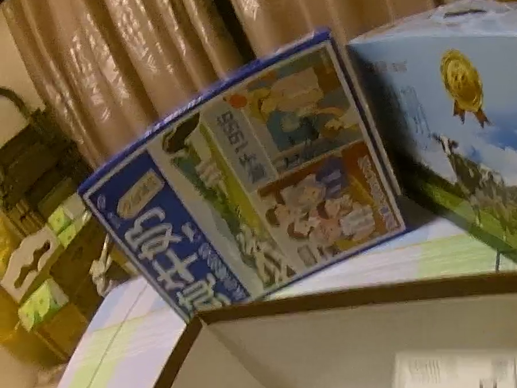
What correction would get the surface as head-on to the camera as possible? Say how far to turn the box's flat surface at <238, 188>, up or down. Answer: turn it 24 deg up
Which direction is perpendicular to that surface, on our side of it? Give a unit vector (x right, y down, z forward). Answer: [-0.09, 0.42, -0.90]
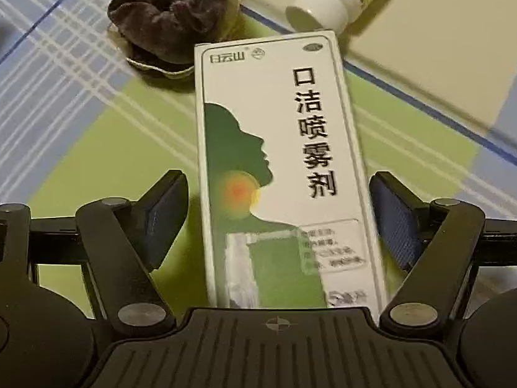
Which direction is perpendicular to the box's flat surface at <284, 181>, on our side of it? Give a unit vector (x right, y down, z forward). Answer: [-0.09, -0.26, -0.96]
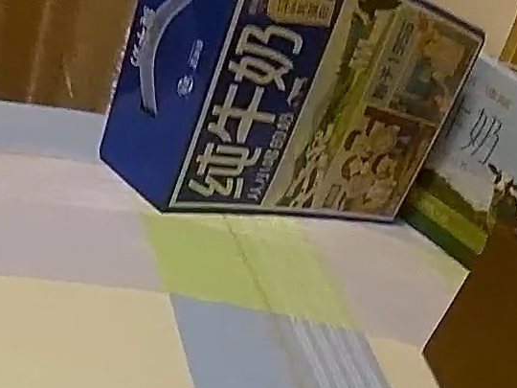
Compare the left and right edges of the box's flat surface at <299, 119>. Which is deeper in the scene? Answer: the right edge
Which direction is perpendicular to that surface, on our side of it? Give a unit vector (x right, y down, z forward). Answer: [0.59, 0.53, -0.61]
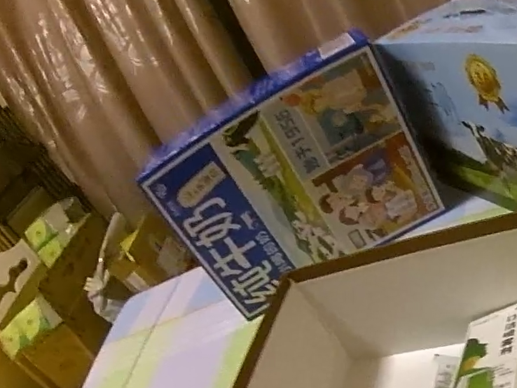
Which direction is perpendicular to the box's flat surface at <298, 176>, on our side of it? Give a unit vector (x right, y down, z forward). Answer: [-0.03, 0.40, -0.91]
